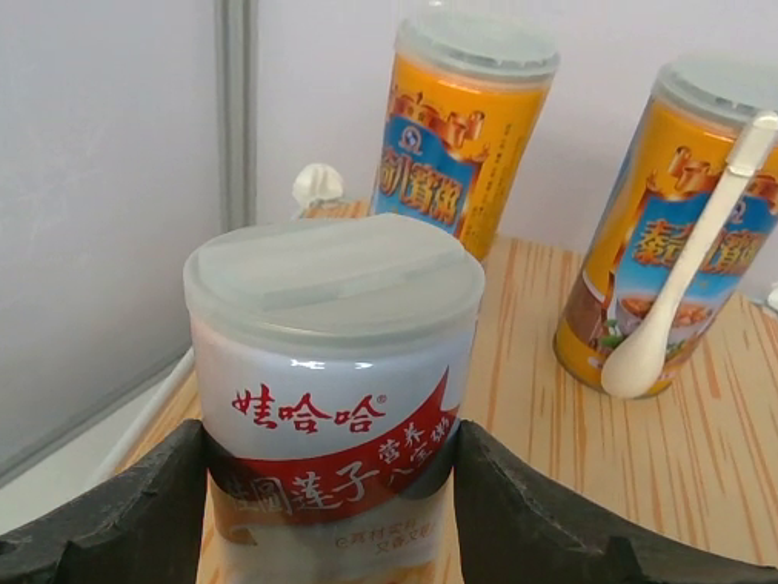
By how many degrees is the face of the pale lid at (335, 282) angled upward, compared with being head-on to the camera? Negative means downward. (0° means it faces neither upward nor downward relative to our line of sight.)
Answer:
61
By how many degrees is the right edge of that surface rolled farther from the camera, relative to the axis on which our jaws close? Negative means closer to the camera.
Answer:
2
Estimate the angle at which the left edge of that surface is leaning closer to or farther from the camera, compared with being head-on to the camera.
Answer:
4 degrees closer
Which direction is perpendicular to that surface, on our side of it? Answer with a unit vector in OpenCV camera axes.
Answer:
x=0.08, y=-0.86, z=-0.50
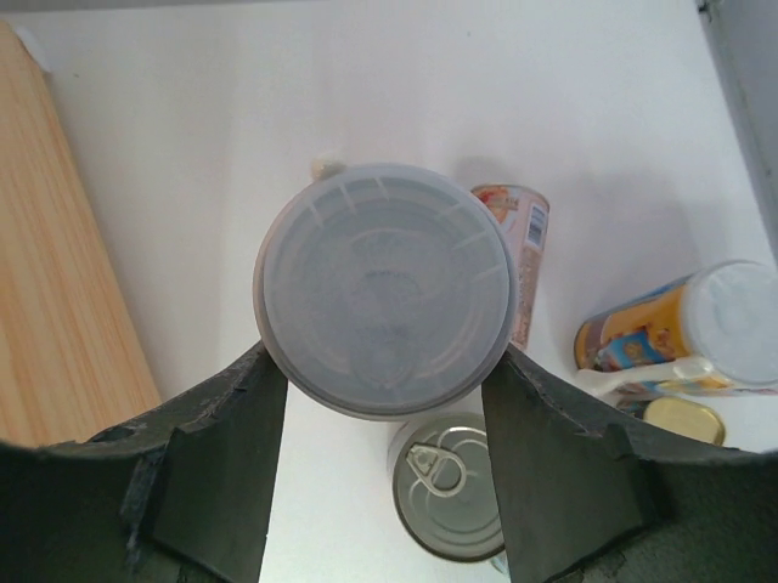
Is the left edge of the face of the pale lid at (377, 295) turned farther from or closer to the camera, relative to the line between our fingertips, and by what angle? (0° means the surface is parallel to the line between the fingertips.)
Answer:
1 degree closer
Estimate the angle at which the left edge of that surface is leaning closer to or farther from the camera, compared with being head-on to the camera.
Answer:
0 degrees
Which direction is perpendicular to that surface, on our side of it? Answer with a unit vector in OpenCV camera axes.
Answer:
x=0.02, y=-0.01, z=-1.00
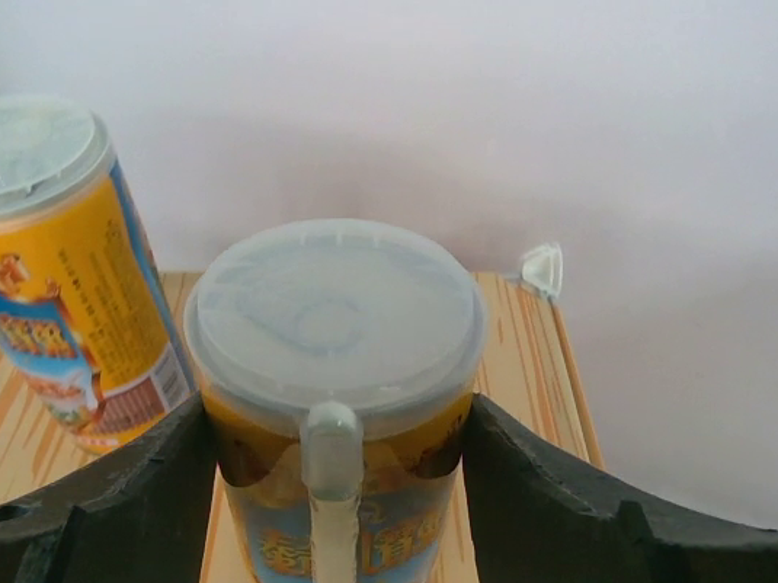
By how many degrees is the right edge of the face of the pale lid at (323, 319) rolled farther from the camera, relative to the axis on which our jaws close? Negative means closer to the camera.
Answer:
0
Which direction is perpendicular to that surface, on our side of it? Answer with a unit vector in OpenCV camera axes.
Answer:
x=0.06, y=-0.73, z=-0.68
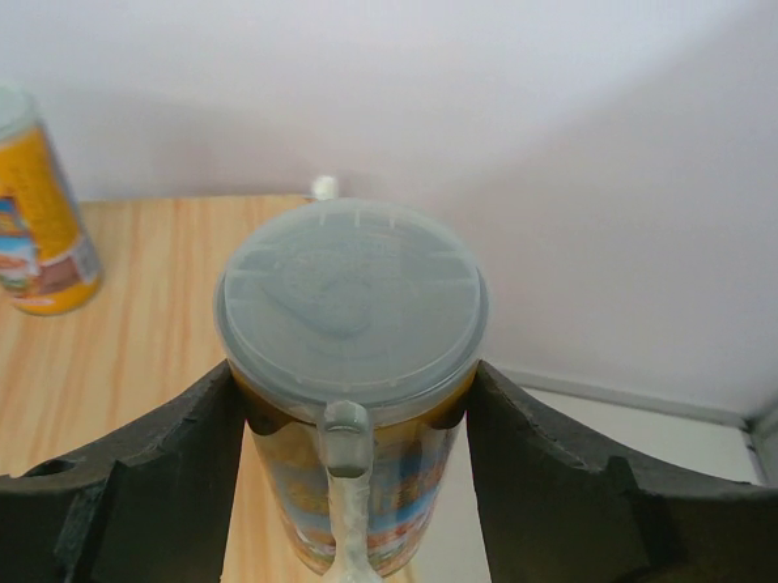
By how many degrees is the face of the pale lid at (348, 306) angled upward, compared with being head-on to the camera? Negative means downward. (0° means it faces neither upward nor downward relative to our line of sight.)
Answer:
34
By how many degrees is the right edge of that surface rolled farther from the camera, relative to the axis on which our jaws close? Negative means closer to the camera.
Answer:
1
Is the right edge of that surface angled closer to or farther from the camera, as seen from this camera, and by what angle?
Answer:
0 degrees
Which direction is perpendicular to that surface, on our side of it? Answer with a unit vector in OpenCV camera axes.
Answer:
x=0.07, y=-0.58, z=-0.81
